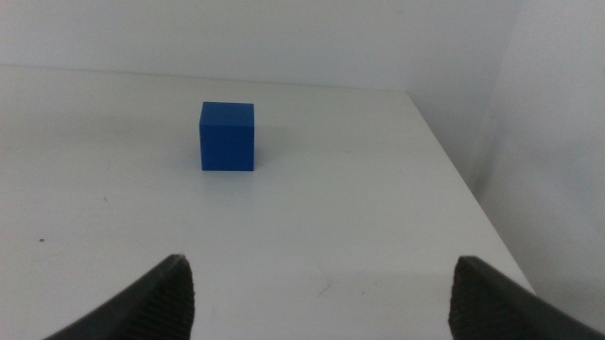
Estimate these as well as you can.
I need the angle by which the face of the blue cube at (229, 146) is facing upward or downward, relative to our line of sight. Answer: 31° down
